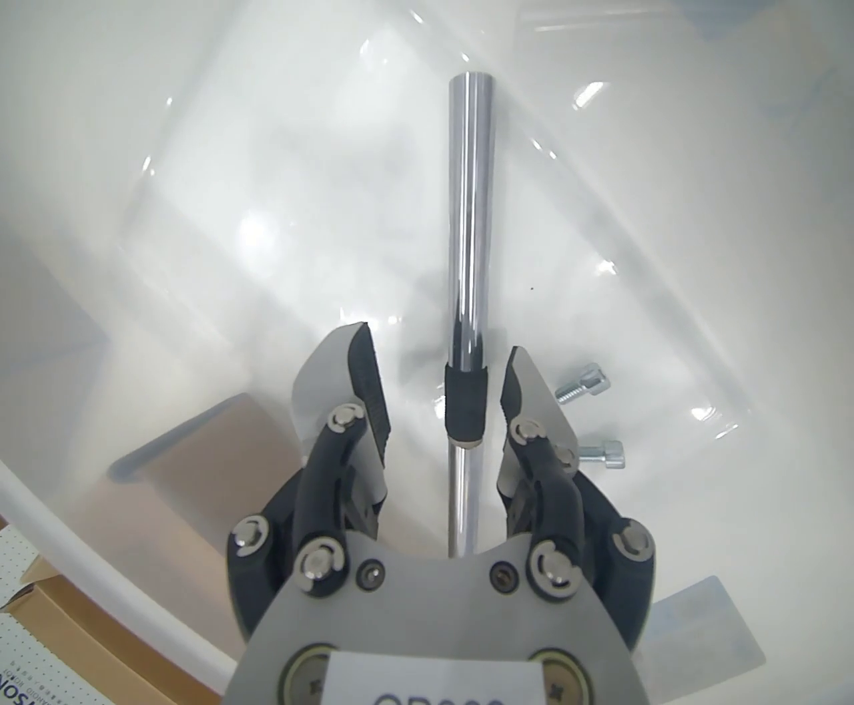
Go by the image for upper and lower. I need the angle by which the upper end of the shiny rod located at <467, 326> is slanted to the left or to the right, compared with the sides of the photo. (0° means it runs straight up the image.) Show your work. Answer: Ends: upper <471, 71>; lower <463, 556>
Result: 1 deg right
